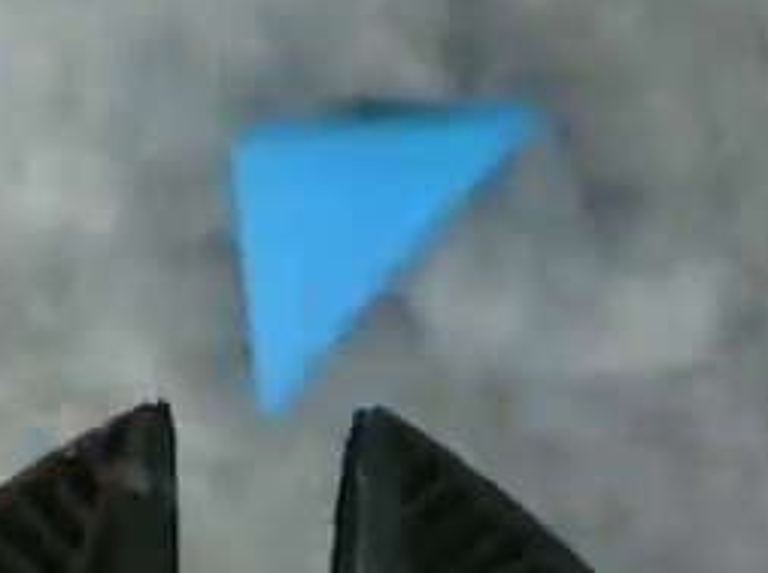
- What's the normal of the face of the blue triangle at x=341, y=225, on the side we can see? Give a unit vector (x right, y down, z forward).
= [0.00, 0.36, -0.93]
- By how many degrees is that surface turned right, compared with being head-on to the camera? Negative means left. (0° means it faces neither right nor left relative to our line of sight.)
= -1
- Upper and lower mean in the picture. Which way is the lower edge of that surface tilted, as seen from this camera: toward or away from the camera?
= away from the camera
